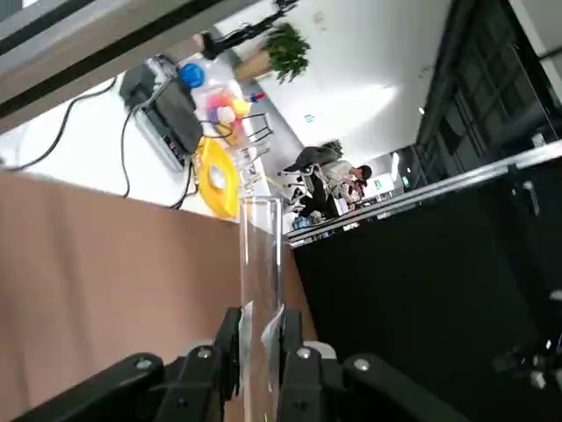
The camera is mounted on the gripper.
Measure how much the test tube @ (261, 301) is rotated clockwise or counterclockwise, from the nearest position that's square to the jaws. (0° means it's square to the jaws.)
1 degree clockwise
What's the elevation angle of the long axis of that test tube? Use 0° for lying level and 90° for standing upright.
21 degrees
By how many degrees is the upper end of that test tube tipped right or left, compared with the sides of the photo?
1 degree right
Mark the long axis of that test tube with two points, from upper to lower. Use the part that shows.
(262, 197) and (259, 421)
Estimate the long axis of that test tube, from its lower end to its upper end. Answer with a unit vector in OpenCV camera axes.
x=0.02, y=-1.00, z=-0.03
